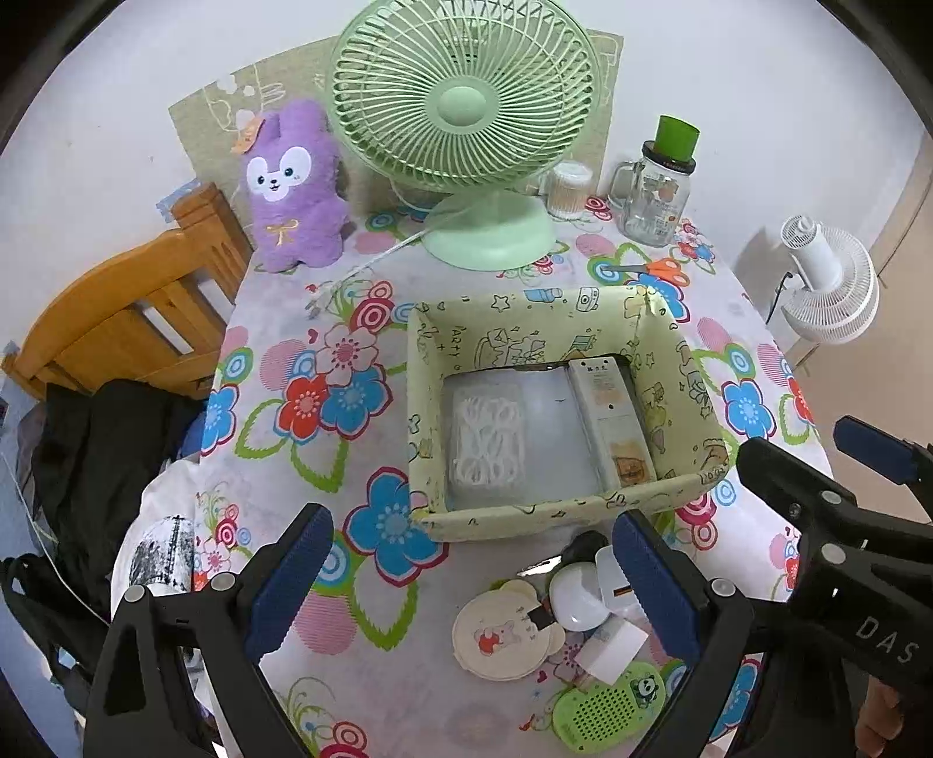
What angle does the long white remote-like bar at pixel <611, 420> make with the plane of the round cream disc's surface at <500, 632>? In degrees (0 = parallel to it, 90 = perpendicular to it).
0°
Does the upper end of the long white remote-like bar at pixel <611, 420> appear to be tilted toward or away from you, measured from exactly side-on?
away
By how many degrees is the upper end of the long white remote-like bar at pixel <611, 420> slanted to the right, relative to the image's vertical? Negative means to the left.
-18
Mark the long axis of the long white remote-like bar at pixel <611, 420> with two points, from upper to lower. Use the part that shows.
<587, 354> and <631, 488>
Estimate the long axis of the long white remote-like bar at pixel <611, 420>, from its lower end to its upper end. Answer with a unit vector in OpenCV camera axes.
[-0.14, -0.84, 0.52]
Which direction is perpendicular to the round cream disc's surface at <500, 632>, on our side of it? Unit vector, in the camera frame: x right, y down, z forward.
[-0.08, -0.52, -0.85]
